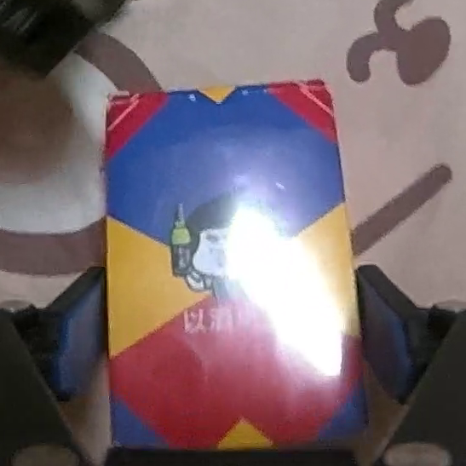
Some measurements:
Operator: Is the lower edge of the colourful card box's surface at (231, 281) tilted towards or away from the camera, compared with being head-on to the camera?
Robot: towards the camera
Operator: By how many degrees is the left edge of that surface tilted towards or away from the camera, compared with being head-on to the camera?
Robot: 1 deg away from the camera
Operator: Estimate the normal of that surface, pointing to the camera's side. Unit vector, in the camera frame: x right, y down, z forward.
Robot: [-0.01, -0.30, -0.95]
